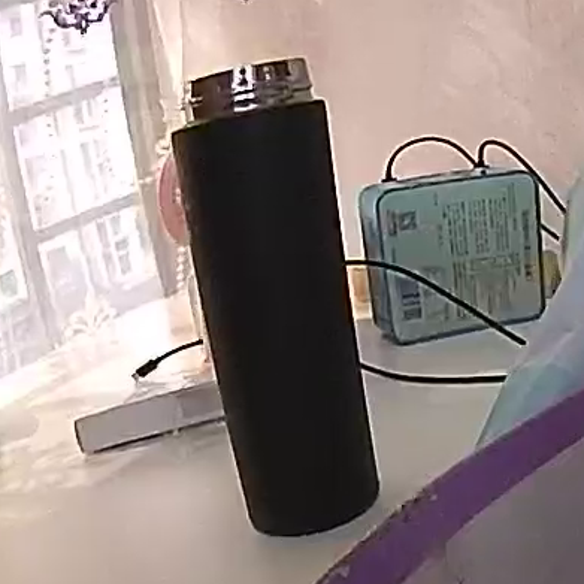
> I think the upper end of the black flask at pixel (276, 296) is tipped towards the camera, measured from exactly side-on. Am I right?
yep
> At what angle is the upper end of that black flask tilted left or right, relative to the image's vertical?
9 degrees left
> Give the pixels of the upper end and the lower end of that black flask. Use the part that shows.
(243, 65) and (321, 531)
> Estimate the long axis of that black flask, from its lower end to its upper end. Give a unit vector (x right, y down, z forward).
(-0.18, -0.97, -0.18)
